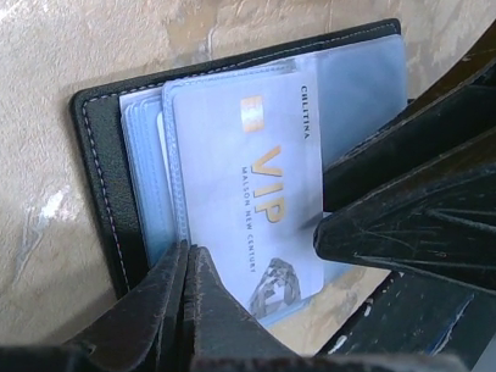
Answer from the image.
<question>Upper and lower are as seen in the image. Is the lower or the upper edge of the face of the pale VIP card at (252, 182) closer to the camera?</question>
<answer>the upper edge</answer>
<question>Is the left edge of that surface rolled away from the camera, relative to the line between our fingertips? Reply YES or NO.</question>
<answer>NO</answer>
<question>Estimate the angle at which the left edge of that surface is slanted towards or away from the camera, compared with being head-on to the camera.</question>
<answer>towards the camera by 36 degrees</answer>
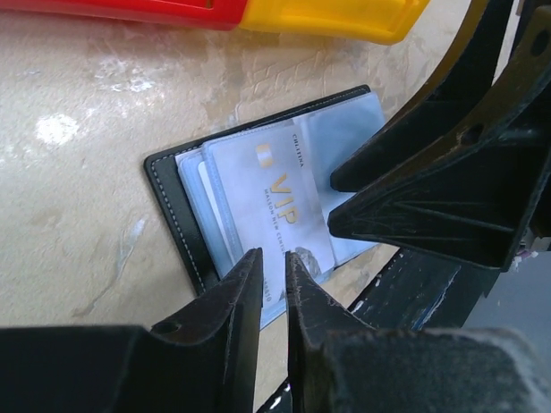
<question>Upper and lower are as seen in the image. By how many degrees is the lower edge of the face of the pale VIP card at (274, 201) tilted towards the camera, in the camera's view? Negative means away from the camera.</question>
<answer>-1</answer>
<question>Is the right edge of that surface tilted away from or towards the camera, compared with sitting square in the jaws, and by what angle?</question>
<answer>away from the camera by 37 degrees</answer>
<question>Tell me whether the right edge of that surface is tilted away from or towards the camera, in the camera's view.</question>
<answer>away from the camera</answer>
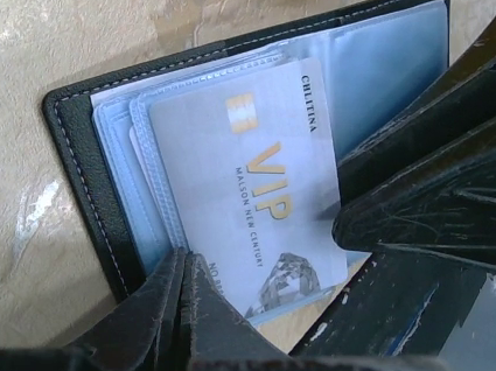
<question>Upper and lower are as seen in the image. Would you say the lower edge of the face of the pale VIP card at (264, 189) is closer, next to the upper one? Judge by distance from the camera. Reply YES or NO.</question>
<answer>NO</answer>
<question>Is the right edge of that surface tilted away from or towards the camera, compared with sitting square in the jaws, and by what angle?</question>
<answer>away from the camera by 14 degrees</answer>
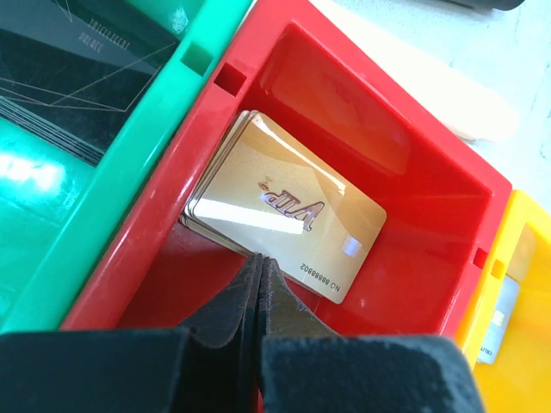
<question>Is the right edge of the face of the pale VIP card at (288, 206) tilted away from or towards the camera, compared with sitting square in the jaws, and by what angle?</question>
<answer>away from the camera by 21 degrees</answer>
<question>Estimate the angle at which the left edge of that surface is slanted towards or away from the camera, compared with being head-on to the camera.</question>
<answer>towards the camera by 24 degrees</answer>
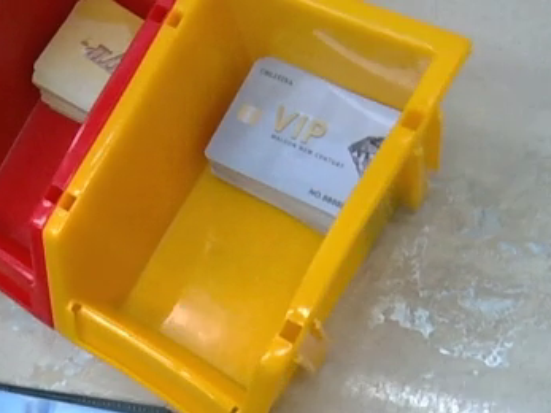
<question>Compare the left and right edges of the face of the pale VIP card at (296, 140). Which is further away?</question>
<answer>the left edge</answer>
